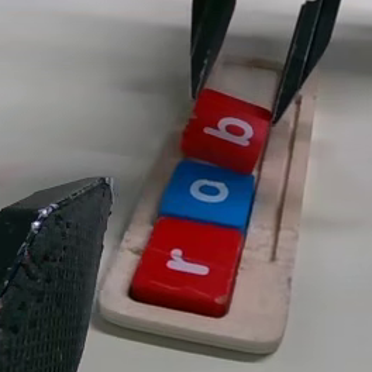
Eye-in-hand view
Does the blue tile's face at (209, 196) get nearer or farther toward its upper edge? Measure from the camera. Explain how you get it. Normal (right, down, forward): x=0.05, y=-0.73, z=-0.69
Result: farther
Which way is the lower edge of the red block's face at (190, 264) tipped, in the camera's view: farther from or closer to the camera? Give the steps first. Normal (right, down, forward): x=0.06, y=-0.73, z=-0.69
Result: closer
